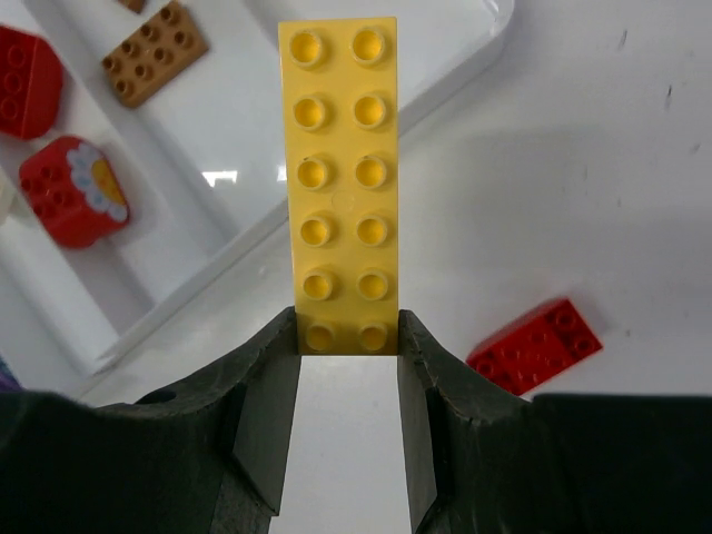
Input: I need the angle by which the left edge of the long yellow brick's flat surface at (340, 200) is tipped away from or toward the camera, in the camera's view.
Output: 7° away
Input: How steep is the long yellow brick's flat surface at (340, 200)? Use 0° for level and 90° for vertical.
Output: 10°
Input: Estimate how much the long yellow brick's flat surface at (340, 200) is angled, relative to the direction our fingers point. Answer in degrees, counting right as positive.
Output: -4
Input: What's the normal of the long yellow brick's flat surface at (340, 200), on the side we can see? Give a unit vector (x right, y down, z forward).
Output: x=-0.09, y=0.25, z=-0.96
